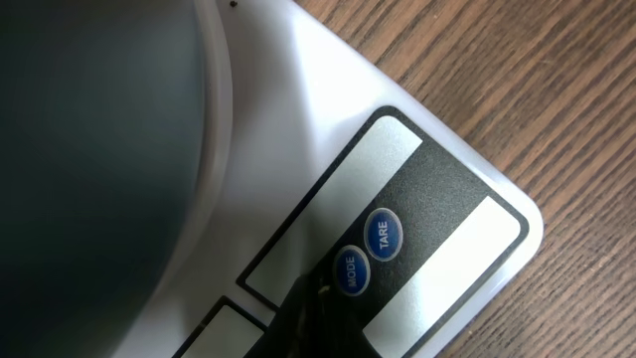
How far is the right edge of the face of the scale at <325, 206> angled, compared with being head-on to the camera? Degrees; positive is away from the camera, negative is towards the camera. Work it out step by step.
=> Normal (right, down, forward): (-0.06, 0.11, -0.99)
Result: -2
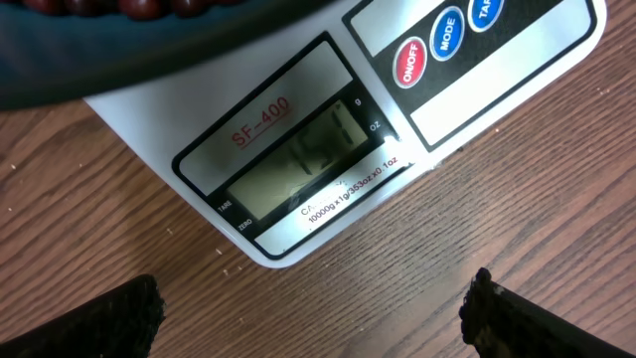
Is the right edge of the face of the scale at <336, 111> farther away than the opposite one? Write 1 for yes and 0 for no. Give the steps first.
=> Normal (right, down, forward): (0.10, 0.39, -0.92)
Result: 1
